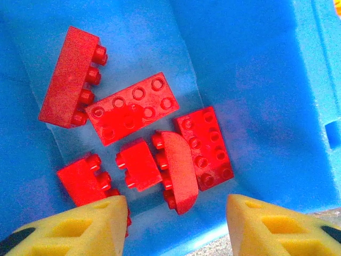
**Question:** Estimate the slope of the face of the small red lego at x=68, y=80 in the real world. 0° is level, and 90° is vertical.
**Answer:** 1 deg.

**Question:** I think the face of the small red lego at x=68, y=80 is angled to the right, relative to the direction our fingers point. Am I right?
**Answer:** Yep.

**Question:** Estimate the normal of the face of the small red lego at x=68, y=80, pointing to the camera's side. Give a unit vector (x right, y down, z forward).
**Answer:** [0.21, 0.05, -0.98]

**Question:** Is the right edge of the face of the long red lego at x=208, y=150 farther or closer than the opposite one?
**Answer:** Farther.

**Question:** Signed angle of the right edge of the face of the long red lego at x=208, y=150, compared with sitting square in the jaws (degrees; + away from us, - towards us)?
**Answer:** 12

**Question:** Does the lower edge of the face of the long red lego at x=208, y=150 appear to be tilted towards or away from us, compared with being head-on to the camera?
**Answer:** Away from us.

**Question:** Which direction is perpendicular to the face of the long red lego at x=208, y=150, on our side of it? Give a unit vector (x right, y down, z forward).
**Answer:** [0.18, 0.07, -0.98]

